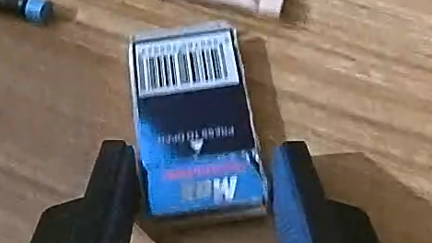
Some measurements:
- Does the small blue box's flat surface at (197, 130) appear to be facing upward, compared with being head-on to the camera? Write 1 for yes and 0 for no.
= 1
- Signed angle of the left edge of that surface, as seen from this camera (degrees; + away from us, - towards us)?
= 7
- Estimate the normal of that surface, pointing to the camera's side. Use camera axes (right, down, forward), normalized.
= (-0.08, -0.43, -0.90)
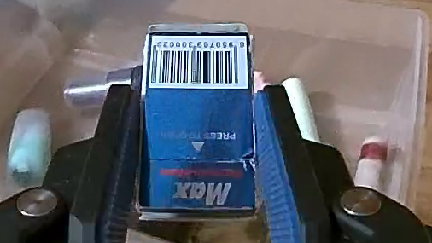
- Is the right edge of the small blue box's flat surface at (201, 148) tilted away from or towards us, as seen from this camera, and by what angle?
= 0 deg
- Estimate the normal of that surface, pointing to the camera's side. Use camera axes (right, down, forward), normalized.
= (0.03, -0.27, -0.96)
